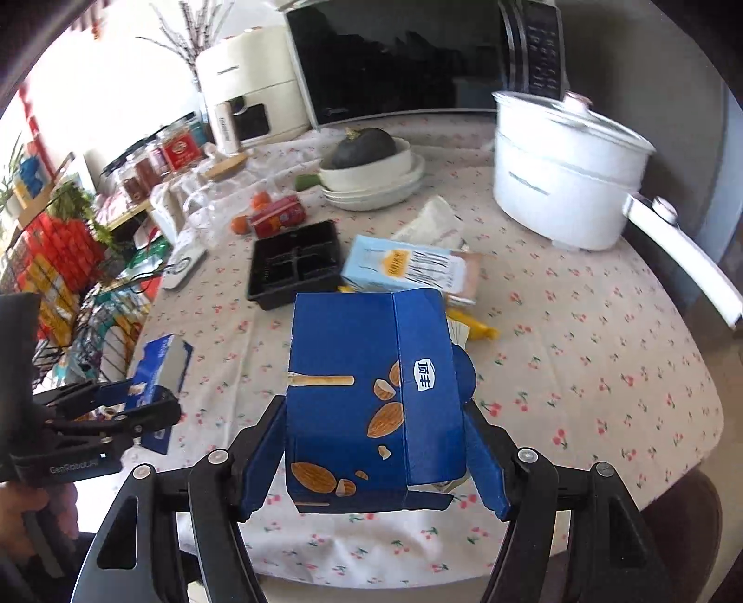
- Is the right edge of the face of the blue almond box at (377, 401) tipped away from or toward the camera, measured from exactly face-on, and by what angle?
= away from the camera by 1°
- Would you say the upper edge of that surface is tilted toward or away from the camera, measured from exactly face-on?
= away from the camera
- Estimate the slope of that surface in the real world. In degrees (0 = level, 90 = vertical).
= 10°
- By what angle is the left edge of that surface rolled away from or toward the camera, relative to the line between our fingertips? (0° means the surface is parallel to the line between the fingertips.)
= 0°
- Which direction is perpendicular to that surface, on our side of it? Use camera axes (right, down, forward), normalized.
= [0.00, -0.61, -0.79]
